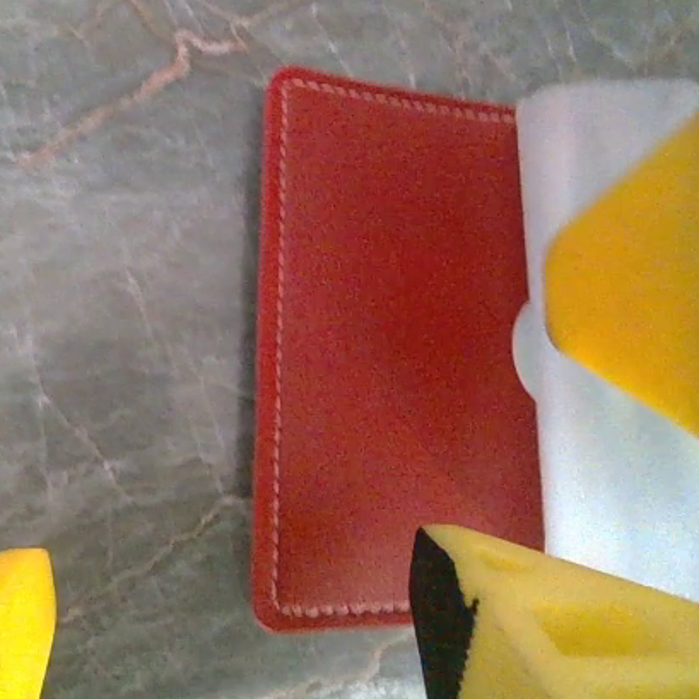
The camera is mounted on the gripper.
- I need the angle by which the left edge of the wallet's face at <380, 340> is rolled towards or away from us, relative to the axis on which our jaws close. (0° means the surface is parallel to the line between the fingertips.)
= towards us by 10°
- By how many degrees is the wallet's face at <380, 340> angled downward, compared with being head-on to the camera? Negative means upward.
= -6
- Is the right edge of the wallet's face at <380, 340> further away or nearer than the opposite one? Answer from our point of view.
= further away
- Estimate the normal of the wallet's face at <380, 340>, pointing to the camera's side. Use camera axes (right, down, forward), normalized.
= [0.33, -0.09, -0.94]
